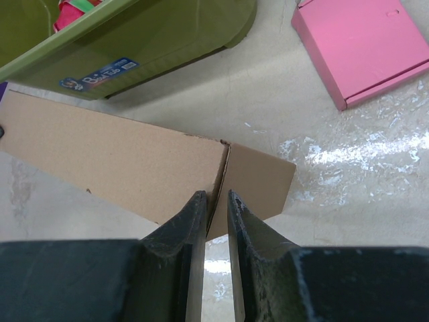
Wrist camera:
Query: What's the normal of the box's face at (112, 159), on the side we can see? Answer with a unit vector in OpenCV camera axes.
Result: x=-0.46, y=-0.12, z=-0.88
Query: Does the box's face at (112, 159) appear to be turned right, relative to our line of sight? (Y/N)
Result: N
